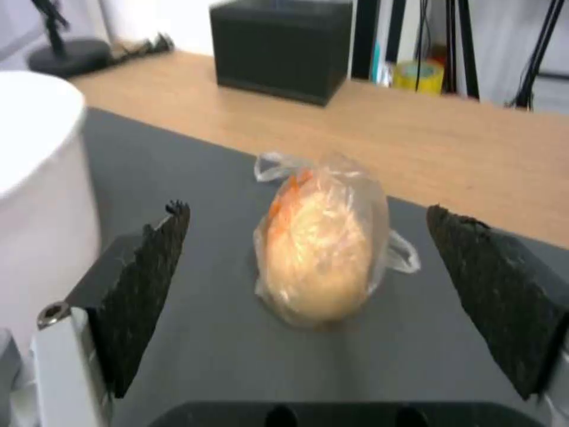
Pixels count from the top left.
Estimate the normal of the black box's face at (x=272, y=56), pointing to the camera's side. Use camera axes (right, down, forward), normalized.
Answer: (-0.43, 0.55, -0.71)
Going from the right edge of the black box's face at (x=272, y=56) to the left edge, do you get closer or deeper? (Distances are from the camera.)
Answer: deeper
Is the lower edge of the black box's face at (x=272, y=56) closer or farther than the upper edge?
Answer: farther
